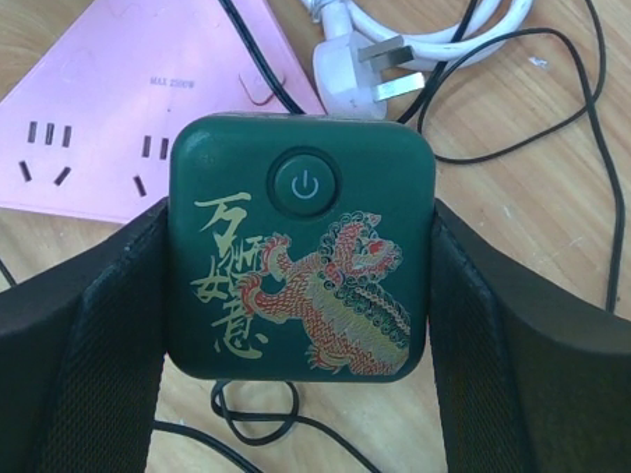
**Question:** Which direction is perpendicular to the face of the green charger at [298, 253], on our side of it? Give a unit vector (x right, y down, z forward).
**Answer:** [0.05, 0.22, -0.97]

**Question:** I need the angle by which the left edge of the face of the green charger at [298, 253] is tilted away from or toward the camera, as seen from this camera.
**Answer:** toward the camera by 2°

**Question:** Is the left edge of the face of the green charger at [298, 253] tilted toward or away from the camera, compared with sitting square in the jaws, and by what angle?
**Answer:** toward the camera by 4°

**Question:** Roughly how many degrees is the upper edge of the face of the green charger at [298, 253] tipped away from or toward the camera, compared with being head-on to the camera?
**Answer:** toward the camera by 14°

